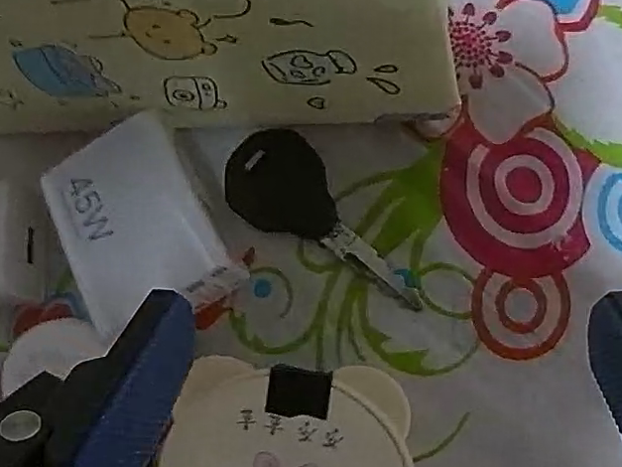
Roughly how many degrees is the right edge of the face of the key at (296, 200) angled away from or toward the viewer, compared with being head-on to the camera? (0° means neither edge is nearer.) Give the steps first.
Normal (right, down, forward): [-0.18, -0.16, -0.97]
Result: 12 degrees toward.

